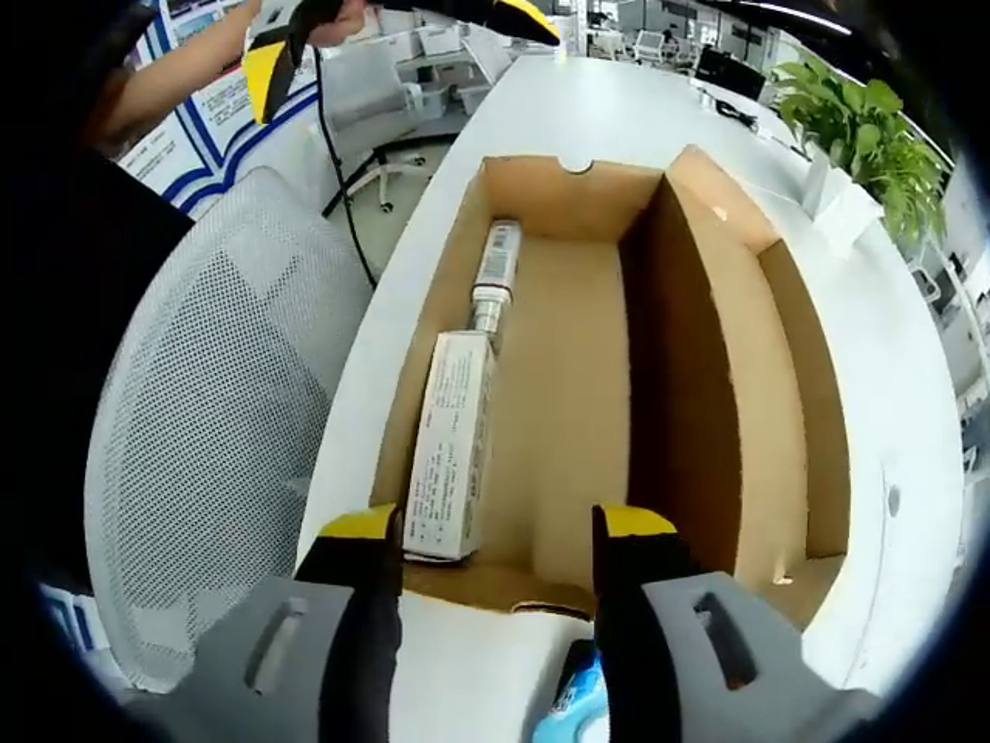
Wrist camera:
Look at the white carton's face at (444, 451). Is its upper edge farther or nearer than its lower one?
farther
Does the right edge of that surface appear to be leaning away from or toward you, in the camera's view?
toward me
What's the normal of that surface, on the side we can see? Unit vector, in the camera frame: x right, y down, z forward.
(-0.07, -0.44, -0.90)
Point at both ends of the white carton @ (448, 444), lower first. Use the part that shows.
(436, 559) and (463, 329)
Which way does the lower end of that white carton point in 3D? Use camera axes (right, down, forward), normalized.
(-0.08, 0.91, -0.41)
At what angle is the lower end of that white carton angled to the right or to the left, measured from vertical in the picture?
to the left by 7°
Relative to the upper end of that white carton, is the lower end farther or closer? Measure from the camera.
closer
